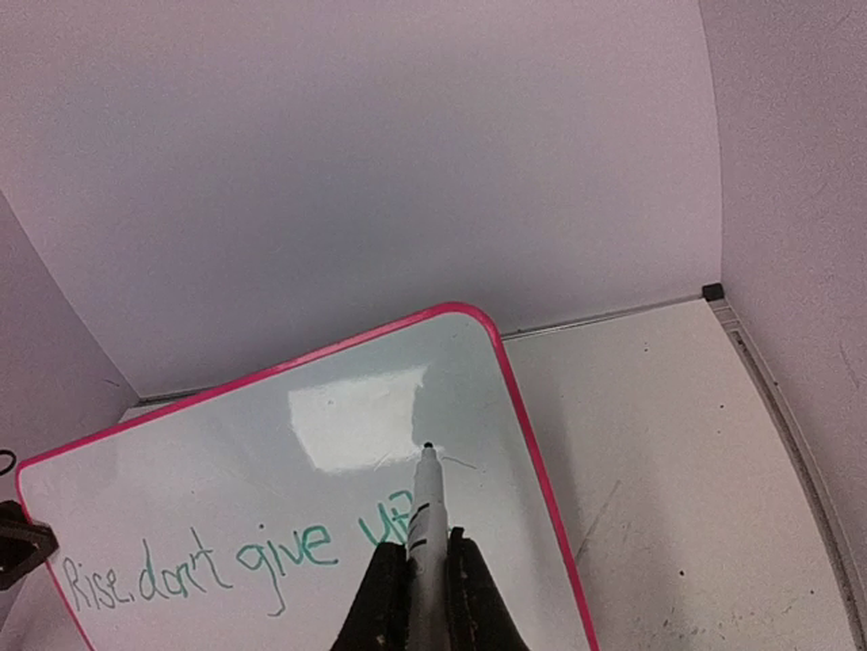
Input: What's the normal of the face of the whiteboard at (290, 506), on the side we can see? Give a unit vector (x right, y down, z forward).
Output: x=0.00, y=-0.01, z=-1.00
